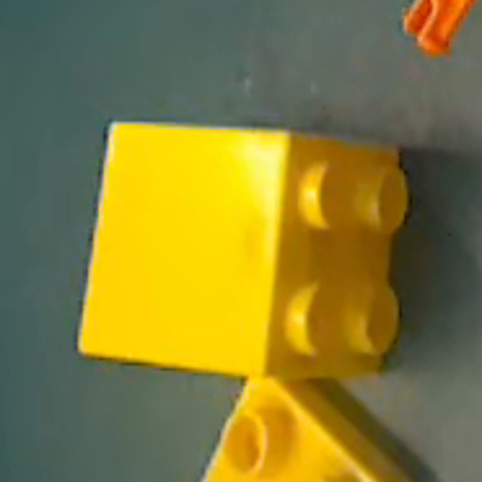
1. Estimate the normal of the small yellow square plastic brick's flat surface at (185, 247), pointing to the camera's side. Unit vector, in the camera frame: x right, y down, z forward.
[-0.60, 0.02, -0.80]
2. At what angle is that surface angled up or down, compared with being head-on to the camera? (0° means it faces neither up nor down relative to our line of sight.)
1° down.
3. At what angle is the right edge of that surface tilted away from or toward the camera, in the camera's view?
38° toward.
